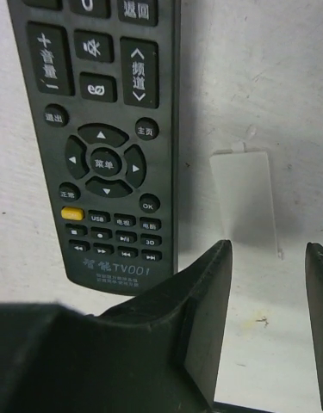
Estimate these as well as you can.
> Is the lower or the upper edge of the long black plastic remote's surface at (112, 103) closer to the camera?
The upper edge
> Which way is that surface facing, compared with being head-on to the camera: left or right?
Left
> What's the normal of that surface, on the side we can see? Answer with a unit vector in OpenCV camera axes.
(-0.31, 0.52, -0.80)
